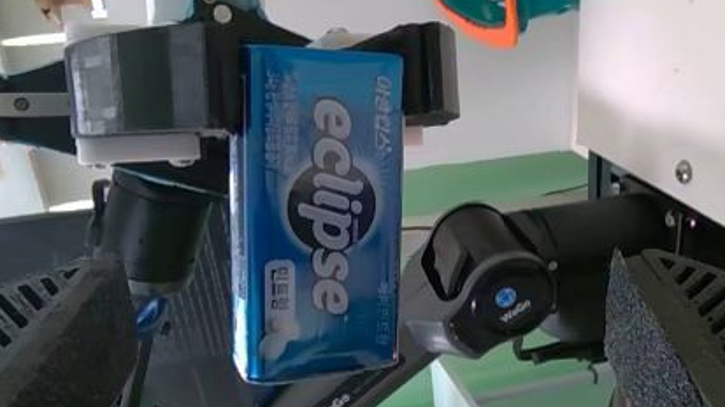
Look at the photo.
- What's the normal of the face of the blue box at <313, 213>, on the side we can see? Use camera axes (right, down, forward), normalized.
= x=0.32, y=0.08, z=-0.94
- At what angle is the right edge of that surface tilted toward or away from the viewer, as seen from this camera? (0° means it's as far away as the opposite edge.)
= 15° away from the viewer.
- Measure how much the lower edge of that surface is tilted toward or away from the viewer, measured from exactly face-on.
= 5° away from the viewer.
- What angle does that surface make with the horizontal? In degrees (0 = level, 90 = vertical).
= 79°.
